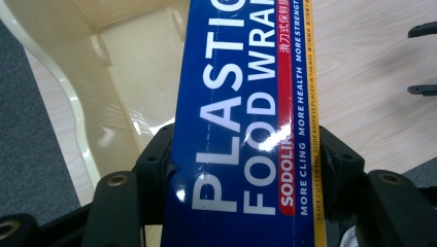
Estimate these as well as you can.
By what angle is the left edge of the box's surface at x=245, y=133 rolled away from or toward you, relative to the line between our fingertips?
0°
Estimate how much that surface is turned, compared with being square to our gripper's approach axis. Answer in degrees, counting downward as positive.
-33
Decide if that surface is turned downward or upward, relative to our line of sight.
upward
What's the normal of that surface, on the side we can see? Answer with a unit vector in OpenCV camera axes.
x=-0.01, y=-0.27, z=-0.96
